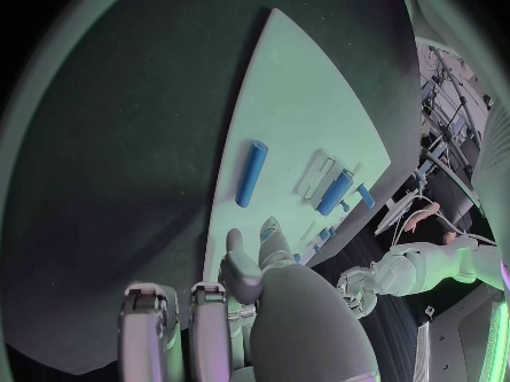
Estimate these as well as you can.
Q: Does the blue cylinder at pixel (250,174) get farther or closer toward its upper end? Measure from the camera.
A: Closer.
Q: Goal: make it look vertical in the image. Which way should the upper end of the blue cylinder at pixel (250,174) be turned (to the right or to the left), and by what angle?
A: Turn it left by 18°.
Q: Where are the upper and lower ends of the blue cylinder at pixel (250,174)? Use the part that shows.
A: (261,142) and (240,206)
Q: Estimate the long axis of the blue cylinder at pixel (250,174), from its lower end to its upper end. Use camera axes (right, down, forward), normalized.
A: (0.34, -0.78, -0.53)
